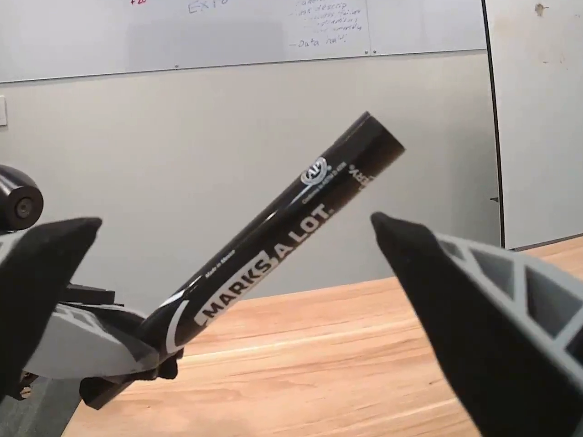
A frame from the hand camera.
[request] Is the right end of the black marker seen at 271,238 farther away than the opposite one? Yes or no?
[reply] No
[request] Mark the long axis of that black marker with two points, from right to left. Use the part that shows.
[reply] 386,129 and 147,350
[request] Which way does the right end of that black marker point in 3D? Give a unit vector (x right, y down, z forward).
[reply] (0.71, -0.66, -0.27)
